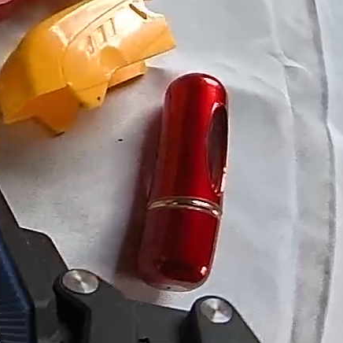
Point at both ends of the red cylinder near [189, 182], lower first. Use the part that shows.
[171, 290] and [197, 73]
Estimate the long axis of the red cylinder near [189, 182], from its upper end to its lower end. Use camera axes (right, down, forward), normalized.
[-0.09, 0.92, -0.38]
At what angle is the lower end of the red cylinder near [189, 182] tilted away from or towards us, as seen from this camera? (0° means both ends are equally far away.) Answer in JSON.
{"direction": "towards", "degrees": 22}
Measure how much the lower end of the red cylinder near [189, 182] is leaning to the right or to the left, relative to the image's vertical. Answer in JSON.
{"direction": "left", "degrees": 7}
